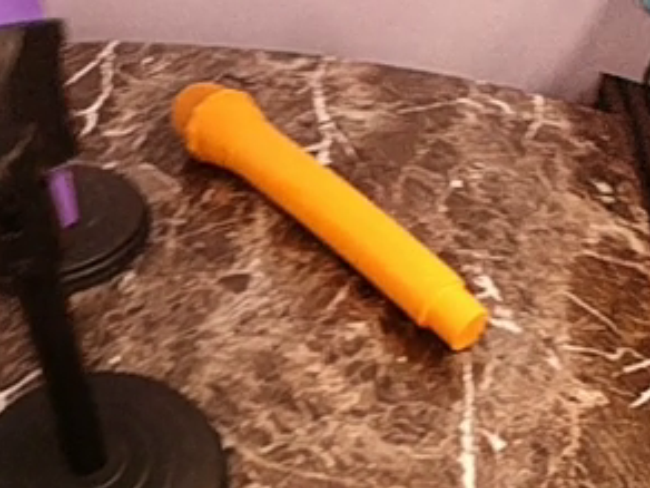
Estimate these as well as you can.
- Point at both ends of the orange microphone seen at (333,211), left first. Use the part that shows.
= (178,96) and (478,339)
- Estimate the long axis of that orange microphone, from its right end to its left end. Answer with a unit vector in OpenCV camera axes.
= x=-0.64, y=-0.55, z=0.53
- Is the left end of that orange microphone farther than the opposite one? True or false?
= True
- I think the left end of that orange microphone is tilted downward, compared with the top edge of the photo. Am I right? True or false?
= False
